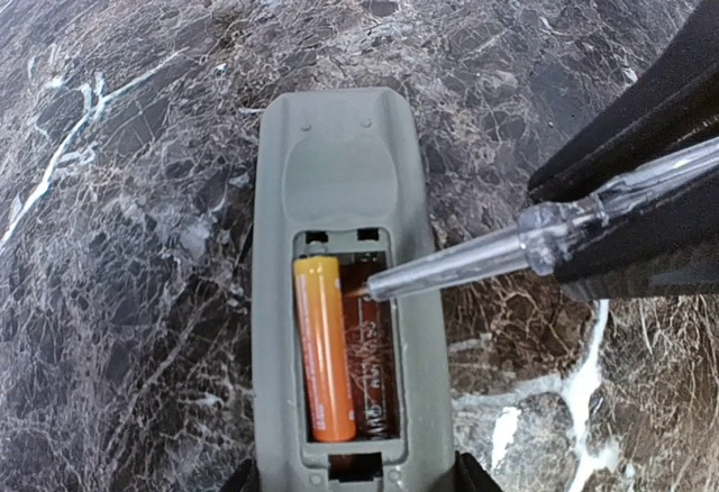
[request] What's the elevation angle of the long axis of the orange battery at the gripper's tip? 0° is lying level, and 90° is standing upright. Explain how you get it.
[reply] Ends: upper (313, 256); lower (336, 441)
Axis, lower to upper (right, down, forward): [-0.13, -0.95, 0.28]
Up: [0.03, -0.35, -0.94]
Result: 4 degrees
